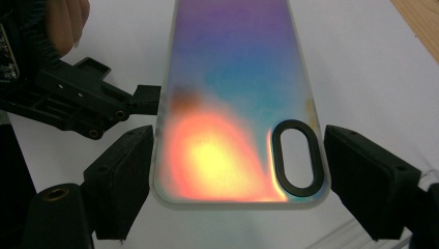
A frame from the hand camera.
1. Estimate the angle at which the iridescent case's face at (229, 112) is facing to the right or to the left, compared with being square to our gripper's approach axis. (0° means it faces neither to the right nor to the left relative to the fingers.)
1° left
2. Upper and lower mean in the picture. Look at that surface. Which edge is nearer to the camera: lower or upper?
lower
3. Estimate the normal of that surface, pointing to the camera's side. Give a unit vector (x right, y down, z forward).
(0.00, -0.46, -0.89)
